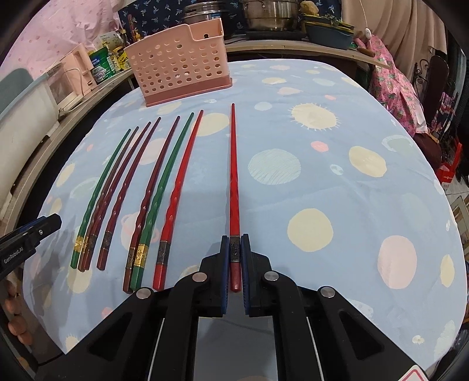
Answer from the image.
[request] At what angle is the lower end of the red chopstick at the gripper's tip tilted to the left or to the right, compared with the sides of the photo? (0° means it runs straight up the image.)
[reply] Right by 1 degree.
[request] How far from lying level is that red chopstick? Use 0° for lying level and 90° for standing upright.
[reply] 2 degrees.
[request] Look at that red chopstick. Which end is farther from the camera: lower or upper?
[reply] Upper.
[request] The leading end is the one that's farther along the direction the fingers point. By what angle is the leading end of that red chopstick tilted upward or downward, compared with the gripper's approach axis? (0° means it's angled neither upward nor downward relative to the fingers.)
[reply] Up by 38 degrees.
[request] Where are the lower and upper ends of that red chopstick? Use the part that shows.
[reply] [236, 292] and [232, 103]
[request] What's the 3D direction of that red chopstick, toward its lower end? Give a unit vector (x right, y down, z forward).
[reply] (0.01, 0.78, -0.63)
